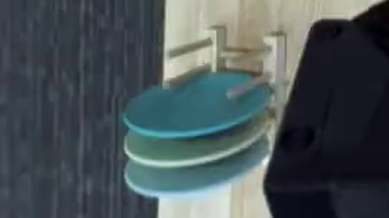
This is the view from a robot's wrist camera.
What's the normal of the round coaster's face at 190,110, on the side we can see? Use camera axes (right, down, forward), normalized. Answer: x=-0.11, y=-0.89, z=-0.45
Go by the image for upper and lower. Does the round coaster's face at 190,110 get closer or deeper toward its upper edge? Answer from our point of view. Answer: deeper
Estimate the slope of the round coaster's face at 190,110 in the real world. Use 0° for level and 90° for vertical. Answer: 81°
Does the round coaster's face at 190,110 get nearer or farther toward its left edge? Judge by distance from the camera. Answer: farther
